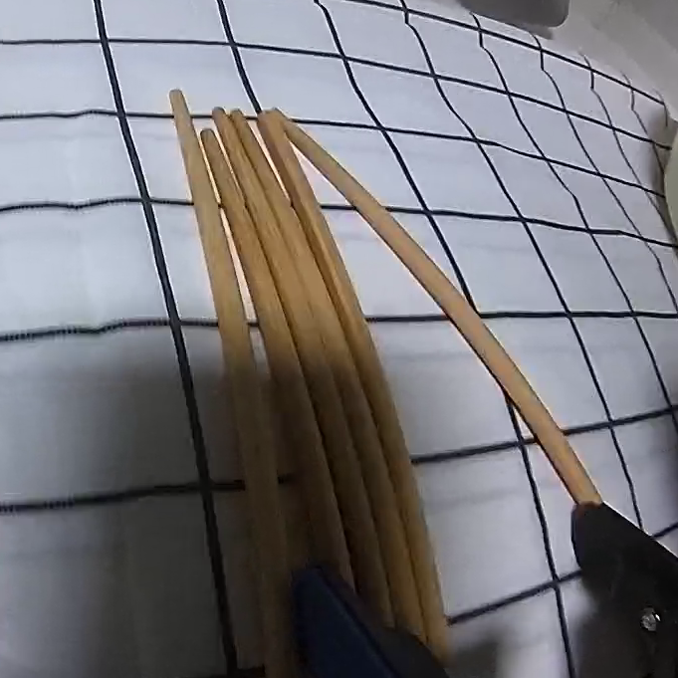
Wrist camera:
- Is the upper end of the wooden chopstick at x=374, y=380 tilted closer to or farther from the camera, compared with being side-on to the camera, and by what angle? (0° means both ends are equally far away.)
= 25 degrees farther
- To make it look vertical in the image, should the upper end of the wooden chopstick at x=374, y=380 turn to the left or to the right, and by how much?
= turn it 18 degrees right
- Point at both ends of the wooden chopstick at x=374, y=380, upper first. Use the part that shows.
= x=263, y=116 and x=439, y=658
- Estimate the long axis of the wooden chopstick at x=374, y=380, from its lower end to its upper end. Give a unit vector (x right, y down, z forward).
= [-0.30, -0.85, 0.42]
